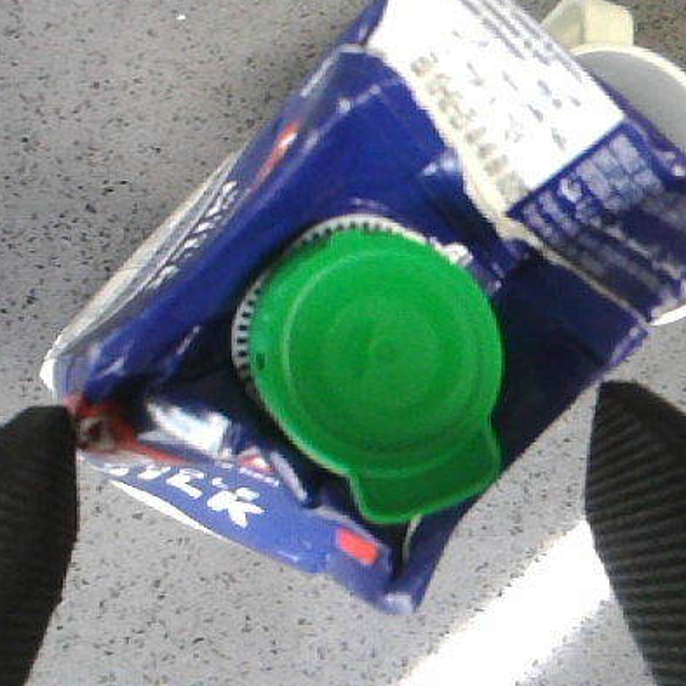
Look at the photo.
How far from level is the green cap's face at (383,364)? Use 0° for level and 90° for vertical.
4°

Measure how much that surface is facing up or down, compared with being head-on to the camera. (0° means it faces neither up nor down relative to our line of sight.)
0°

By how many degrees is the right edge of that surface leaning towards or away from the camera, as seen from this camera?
14° away

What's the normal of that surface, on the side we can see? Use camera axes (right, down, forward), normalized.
[0.19, -0.02, -0.98]

